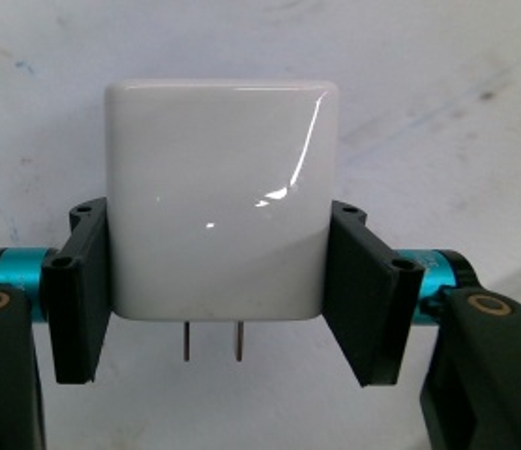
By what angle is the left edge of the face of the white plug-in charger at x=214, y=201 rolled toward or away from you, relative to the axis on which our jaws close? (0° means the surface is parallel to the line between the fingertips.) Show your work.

Normal (right, down, forward): (0.20, 0.19, -0.96)
Line between the fingertips: (0.98, 0.00, 0.20)
Result: 0 deg.

